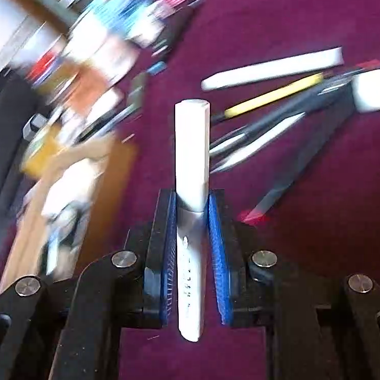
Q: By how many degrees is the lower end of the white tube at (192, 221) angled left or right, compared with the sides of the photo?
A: 0°
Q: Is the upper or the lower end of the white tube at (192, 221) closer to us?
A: upper
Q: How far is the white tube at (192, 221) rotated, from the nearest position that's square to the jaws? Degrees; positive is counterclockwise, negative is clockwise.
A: 0
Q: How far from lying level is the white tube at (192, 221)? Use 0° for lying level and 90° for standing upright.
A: 40°
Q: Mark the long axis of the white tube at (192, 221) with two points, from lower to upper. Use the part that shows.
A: (192, 341) and (192, 99)
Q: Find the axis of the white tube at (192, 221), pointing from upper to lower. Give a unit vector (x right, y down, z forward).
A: x=0.00, y=0.91, z=0.41
